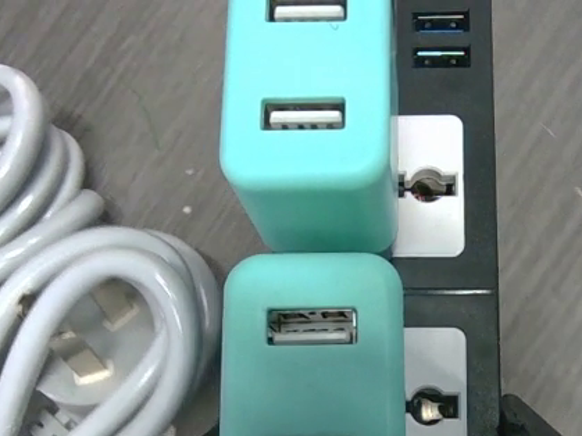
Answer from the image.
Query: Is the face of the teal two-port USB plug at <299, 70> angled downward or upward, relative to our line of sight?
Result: Up.
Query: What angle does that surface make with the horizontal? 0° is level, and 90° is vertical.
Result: 6 degrees.
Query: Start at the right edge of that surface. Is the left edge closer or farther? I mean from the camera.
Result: Farther.
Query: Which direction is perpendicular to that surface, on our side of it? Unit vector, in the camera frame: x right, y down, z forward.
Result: [-0.17, -0.32, -0.93]
